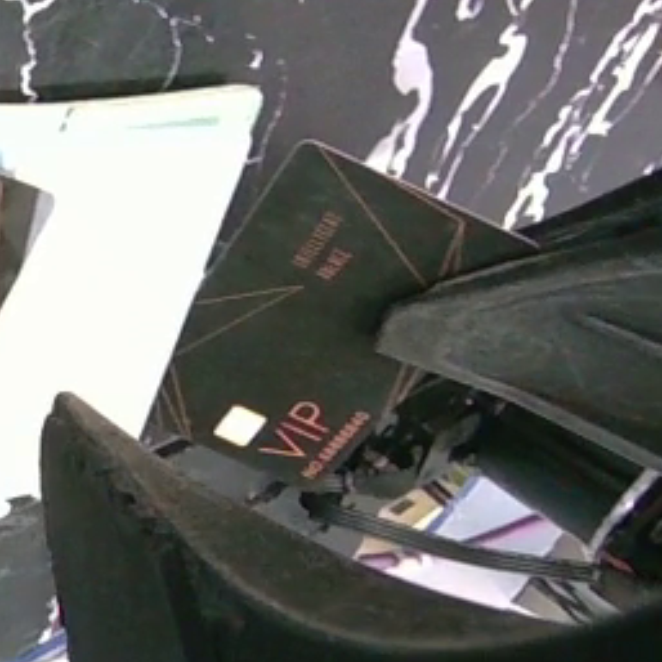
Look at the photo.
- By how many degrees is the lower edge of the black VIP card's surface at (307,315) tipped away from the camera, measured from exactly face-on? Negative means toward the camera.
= 34
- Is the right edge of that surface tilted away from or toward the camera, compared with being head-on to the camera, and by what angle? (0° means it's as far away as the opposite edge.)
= 1° toward the camera
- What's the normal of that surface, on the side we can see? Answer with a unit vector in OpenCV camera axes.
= [0.00, 0.57, -0.82]
